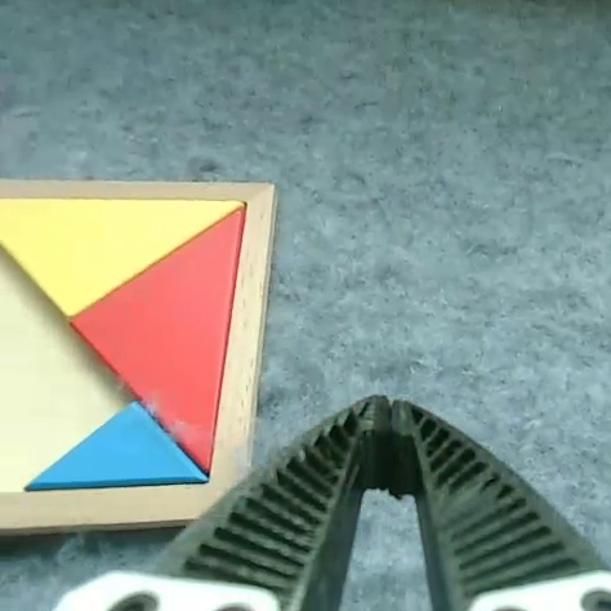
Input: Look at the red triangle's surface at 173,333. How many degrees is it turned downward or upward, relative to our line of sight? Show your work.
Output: Normal (right, down, forward): x=-0.06, y=-0.52, z=-0.85
Result: Upward by 30°.
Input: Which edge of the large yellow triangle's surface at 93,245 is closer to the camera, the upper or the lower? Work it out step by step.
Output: Normal (right, down, forward): x=-0.09, y=-0.53, z=-0.84
Result: The lower edge.
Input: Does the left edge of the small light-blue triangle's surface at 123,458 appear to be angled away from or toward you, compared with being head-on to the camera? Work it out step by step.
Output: Normal (right, down, forward): x=-0.08, y=-0.51, z=-0.85
Result: Away from me.
